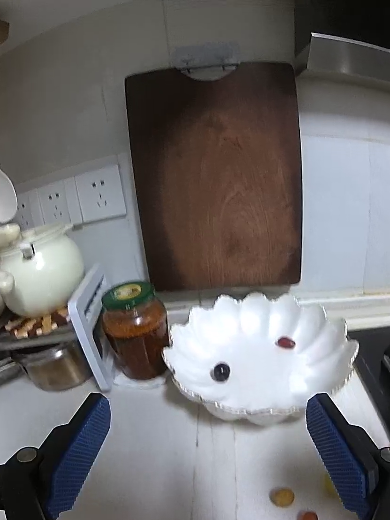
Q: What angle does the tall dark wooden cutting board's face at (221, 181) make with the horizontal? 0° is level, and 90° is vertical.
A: 89 degrees
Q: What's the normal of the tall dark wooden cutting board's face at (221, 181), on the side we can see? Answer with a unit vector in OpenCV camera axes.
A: [-0.07, 0.33, -0.94]
